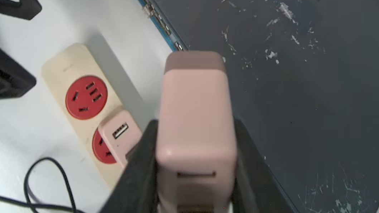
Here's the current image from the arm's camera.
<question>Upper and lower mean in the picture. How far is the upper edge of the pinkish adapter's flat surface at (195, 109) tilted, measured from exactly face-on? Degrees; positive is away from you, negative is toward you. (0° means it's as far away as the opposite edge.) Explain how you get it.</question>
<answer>Normal (right, down, forward): [-0.01, -0.64, -0.77]
Result: 39</answer>
